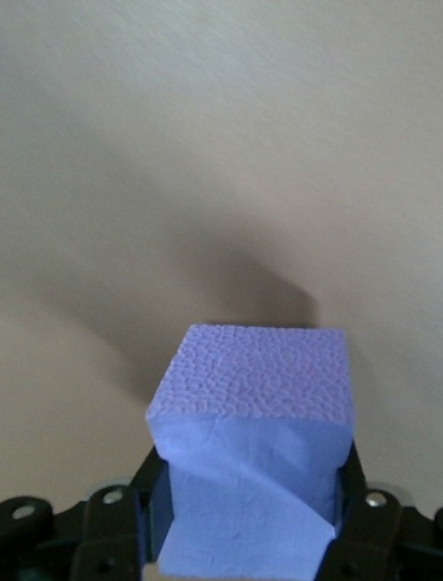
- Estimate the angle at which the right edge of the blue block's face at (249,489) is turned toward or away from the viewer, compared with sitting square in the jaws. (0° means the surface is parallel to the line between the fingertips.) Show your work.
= Normal (right, down, forward): x=-0.15, y=0.31, z=-0.94
Line between the fingertips: x=0.99, y=-0.02, z=-0.14
Result: toward by 1 degree
